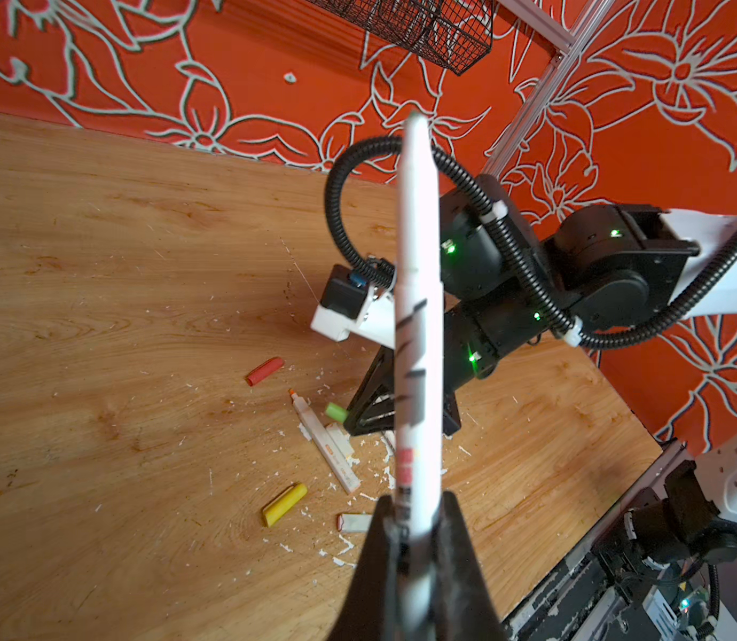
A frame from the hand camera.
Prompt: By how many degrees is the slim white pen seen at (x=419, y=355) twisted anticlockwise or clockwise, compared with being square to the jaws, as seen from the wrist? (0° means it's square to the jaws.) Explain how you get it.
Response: Ends: upper (x=420, y=113); lower (x=419, y=640)
Axis, lower to upper (right, down, forward): x=0.01, y=-1.00, z=0.01
Fingers: x=0.09, y=-0.47, z=0.88
Result: Clockwise by 1°.

